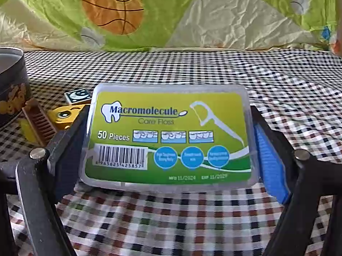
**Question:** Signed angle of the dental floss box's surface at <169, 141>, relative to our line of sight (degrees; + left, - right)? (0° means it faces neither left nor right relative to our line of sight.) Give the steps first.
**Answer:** Normal (right, down, forward): (0.02, -0.31, -0.95)
Result: -1

